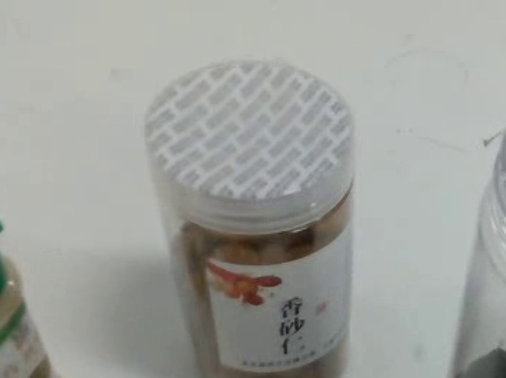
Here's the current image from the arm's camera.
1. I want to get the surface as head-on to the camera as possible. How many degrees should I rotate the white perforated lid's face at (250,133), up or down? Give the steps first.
Normal (right, down, forward): [-0.05, -0.71, -0.70]
Result: turn it 49 deg down
